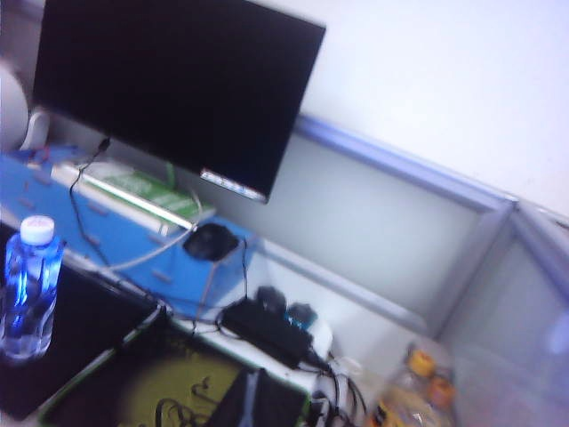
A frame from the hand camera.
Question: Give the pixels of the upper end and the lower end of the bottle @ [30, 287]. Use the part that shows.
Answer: [39, 216] and [22, 362]

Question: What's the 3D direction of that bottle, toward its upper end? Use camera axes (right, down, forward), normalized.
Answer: [0.30, -0.90, -0.32]

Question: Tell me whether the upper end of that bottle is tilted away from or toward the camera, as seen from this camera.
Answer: toward

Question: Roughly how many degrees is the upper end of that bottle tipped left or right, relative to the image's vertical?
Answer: 7° right

